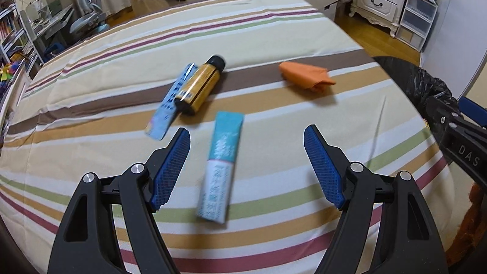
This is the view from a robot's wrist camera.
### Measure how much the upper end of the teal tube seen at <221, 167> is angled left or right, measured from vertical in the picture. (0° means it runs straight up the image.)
right by 10 degrees

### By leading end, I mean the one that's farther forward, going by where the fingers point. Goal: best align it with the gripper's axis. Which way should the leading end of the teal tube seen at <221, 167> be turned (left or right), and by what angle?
turn it left by 6 degrees

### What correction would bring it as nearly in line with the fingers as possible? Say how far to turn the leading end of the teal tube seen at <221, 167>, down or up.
turn it down by 26 degrees

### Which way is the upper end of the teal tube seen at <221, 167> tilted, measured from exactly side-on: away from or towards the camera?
away

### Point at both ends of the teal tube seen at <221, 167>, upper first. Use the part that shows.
<231, 111> and <211, 222>

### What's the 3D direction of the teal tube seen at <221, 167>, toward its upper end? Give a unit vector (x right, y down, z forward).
(0.10, -0.84, 0.53)

